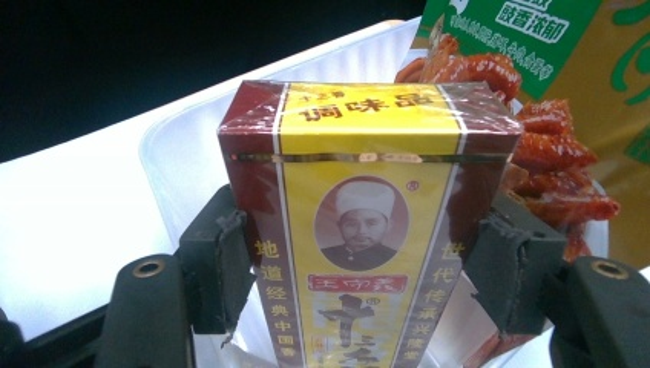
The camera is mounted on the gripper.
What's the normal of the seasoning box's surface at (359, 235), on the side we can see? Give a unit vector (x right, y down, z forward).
x=-0.02, y=0.61, z=-0.79
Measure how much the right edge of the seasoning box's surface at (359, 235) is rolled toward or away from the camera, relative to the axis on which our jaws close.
toward the camera by 1°
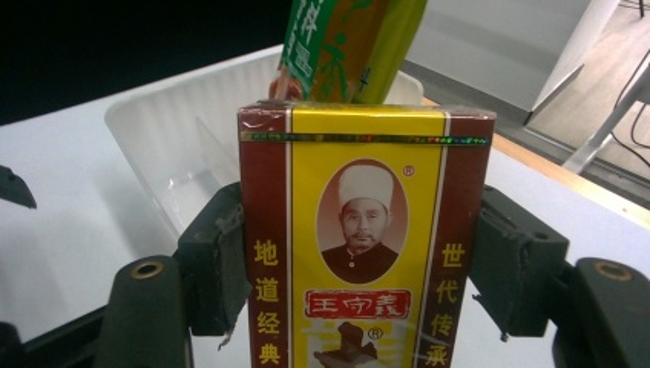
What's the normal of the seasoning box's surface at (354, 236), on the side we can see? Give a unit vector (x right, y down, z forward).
x=0.01, y=0.28, z=-0.96
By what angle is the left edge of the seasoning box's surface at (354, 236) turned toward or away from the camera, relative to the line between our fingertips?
0°
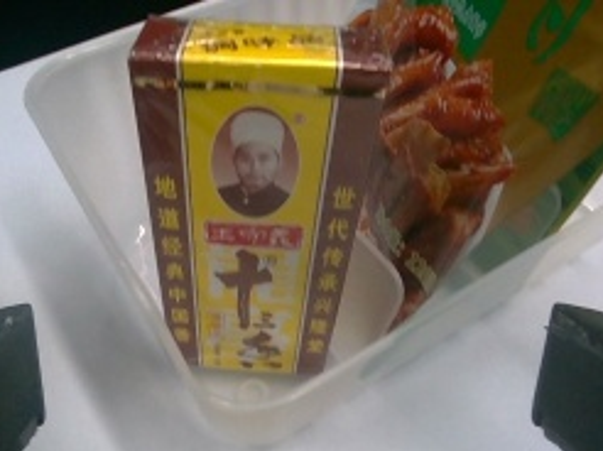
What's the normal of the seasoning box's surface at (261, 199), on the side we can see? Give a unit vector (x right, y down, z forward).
x=-0.01, y=0.65, z=-0.76
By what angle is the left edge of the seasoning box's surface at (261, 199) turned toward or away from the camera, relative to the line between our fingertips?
away from the camera by 5°
